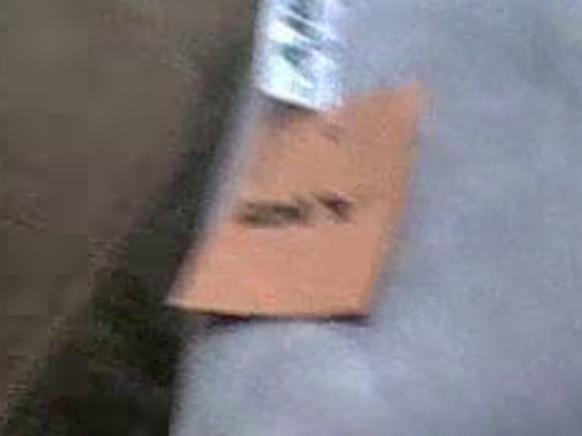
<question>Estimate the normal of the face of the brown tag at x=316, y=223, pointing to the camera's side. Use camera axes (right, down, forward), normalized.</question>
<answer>[-0.32, -0.60, -0.73]</answer>
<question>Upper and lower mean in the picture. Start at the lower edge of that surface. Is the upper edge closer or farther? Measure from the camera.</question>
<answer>farther</answer>
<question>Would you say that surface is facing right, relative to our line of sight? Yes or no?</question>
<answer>no</answer>
